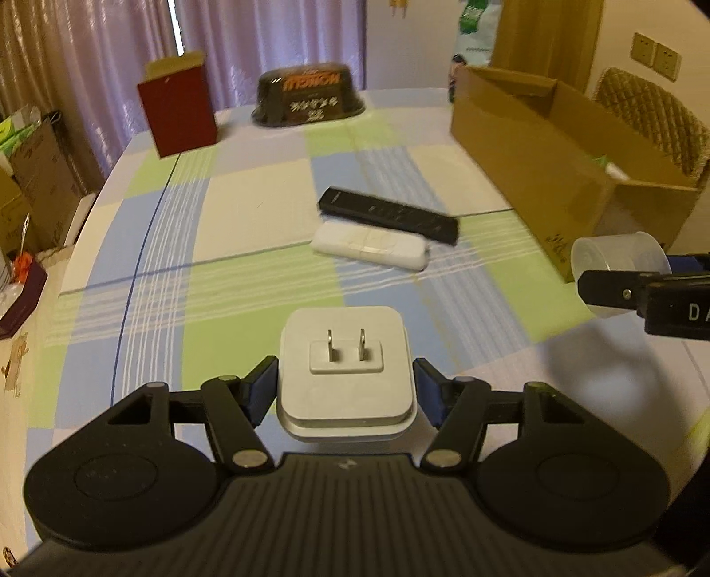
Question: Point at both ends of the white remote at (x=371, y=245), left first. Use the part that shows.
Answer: (x=312, y=232) and (x=429, y=258)

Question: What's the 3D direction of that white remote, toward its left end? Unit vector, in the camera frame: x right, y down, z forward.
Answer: [-0.95, -0.23, 0.20]

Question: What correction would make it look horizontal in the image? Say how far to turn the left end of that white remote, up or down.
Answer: Turn it down by 12 degrees

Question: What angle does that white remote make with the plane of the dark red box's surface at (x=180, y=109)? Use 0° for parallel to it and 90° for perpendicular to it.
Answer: 36 degrees

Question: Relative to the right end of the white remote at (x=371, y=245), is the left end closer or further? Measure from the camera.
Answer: Further

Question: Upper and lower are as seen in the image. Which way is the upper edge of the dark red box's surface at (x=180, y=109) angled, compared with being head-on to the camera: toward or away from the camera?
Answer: Toward

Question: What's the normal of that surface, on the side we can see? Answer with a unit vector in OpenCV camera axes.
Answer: [0.31, 0.77, -0.56]

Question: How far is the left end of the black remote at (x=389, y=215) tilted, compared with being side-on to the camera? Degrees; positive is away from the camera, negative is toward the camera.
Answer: 9

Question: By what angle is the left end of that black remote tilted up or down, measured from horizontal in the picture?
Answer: Up by 14 degrees

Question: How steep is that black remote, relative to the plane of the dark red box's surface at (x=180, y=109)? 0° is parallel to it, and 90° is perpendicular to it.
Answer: 37 degrees

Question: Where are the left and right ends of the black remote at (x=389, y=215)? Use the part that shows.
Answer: (x=318, y=198) and (x=459, y=233)

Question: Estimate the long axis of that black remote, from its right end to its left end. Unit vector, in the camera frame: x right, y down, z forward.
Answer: [-0.94, -0.27, 0.19]

